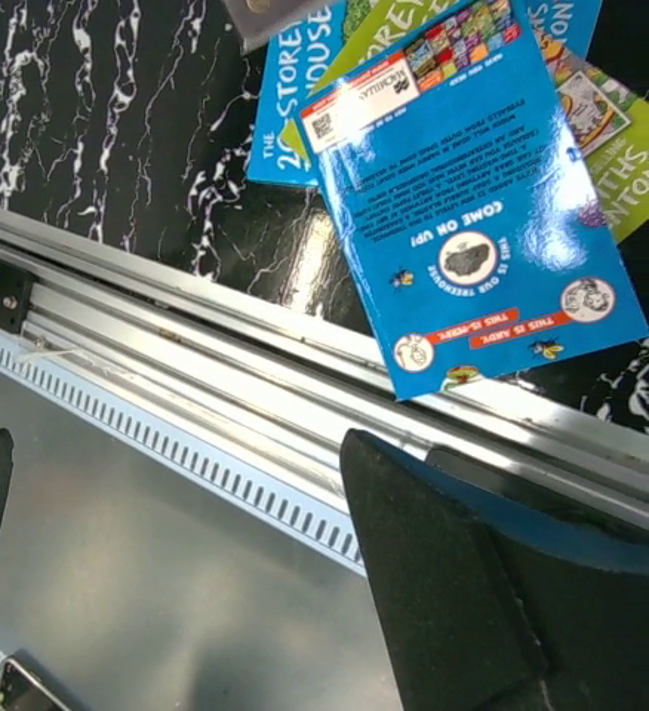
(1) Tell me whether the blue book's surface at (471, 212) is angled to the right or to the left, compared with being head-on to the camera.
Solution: Left.
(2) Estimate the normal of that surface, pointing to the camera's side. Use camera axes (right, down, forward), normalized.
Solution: (-0.37, 0.18, -0.91)
